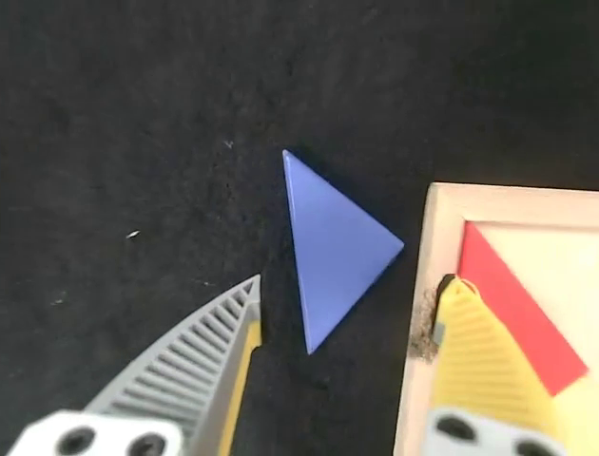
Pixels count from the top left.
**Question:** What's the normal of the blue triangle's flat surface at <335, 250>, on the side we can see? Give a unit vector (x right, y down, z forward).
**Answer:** [0.01, 0.24, -0.97]

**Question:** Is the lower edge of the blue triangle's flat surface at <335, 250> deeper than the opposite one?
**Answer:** yes

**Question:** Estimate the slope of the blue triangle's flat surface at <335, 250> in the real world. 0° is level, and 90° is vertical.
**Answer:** 3 deg

